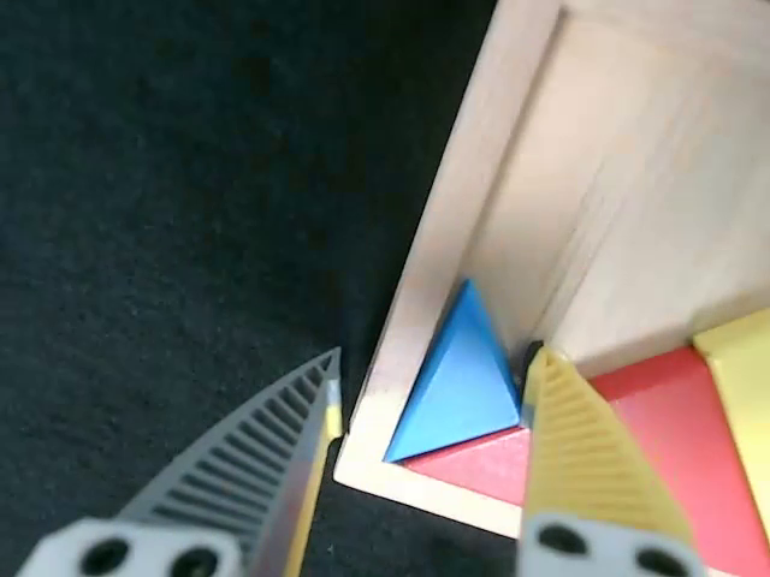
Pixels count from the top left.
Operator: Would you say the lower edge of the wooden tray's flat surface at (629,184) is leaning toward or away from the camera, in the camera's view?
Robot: Away.
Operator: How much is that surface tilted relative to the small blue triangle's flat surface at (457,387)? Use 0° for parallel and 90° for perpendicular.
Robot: 2°.
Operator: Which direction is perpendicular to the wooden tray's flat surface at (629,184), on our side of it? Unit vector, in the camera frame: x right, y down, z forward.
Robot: x=-0.06, y=0.43, z=-0.90
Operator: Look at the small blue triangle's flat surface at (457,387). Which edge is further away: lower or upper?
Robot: Lower.
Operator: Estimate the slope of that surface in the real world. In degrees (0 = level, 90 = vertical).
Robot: 1°.
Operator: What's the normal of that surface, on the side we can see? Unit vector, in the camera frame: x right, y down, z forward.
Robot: x=-0.06, y=0.40, z=-0.91
